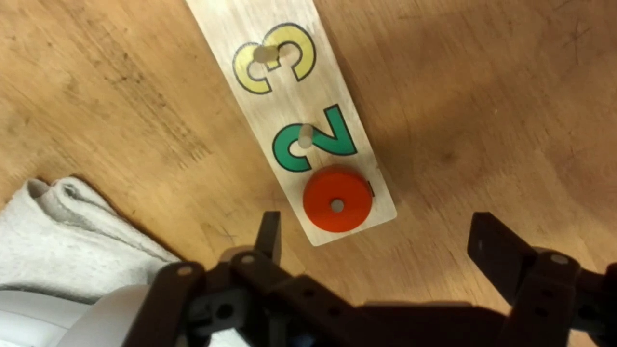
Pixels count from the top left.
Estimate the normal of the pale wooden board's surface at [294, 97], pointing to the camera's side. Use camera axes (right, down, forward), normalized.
[-0.12, 0.36, -0.93]
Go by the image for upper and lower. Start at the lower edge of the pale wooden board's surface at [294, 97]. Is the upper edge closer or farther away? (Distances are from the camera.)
Closer
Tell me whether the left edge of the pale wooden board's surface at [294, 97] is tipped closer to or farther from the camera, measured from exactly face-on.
Farther
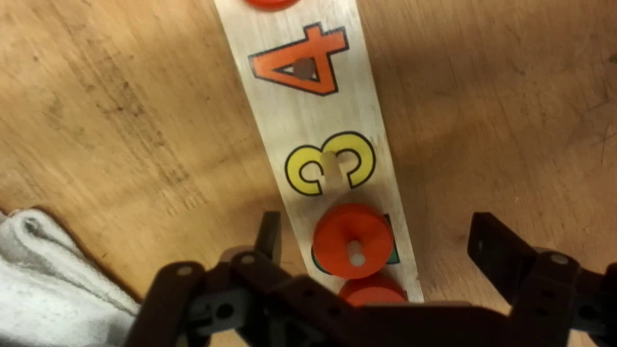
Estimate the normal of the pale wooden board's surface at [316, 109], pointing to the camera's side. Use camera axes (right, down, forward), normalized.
[-0.01, 0.31, -0.95]
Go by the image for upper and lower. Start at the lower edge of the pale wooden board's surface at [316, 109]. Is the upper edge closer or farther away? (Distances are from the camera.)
Closer
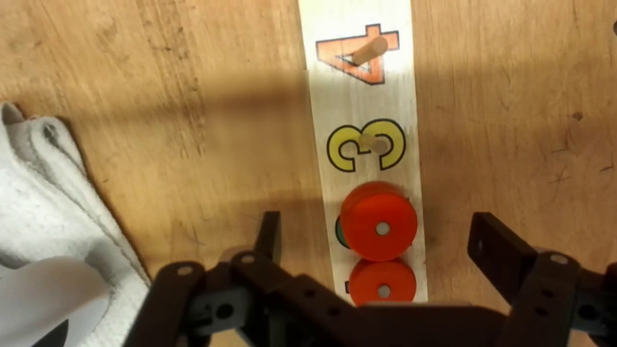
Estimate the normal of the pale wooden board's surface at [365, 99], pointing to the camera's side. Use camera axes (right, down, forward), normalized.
[0.03, 0.21, -0.98]
